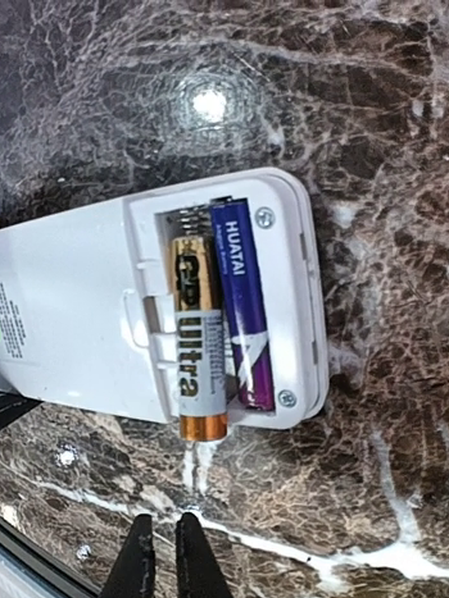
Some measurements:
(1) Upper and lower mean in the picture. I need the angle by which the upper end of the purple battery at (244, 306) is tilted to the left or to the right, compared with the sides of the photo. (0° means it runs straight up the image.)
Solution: Left by 9 degrees.
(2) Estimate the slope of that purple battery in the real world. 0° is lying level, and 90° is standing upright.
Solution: 2 degrees.
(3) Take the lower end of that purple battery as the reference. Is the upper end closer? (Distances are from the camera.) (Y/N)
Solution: Y
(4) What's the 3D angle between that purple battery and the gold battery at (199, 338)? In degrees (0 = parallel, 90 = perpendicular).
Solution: 11 degrees.
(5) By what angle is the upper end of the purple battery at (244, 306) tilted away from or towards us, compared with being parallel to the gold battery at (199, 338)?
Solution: Towards by 10 degrees.
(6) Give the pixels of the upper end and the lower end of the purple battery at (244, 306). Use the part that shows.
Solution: (226, 201) and (259, 411)
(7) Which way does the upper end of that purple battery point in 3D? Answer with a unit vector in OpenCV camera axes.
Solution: (-0.16, -0.97, -0.20)
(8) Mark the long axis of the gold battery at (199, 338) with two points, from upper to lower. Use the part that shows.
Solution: (189, 236) and (208, 441)
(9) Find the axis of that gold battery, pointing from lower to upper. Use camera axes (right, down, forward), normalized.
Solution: (-0.09, -1.00, -0.03)
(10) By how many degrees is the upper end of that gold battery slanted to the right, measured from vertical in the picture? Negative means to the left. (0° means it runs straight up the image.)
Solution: -5
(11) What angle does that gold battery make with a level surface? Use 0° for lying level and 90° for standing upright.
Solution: 13 degrees.
